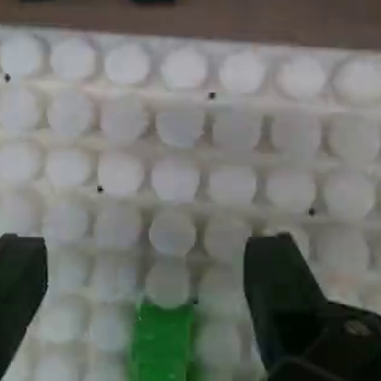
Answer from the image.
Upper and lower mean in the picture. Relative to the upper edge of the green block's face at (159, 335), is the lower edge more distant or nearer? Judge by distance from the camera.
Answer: Nearer
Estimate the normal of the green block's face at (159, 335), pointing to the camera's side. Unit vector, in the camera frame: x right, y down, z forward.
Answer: [0.03, -0.87, -0.49]
